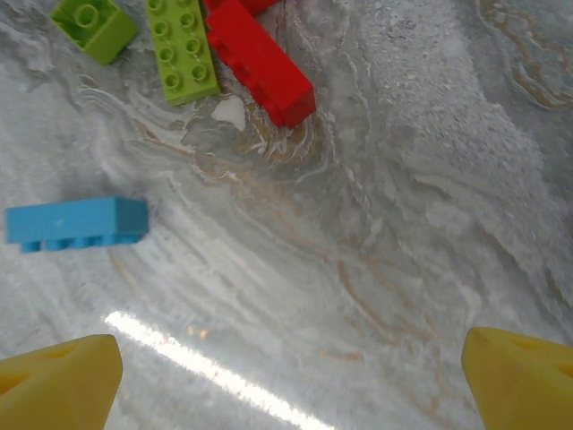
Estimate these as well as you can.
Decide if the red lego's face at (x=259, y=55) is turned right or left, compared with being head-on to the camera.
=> Left.
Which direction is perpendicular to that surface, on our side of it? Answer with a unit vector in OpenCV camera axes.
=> (-0.14, -0.06, -0.99)
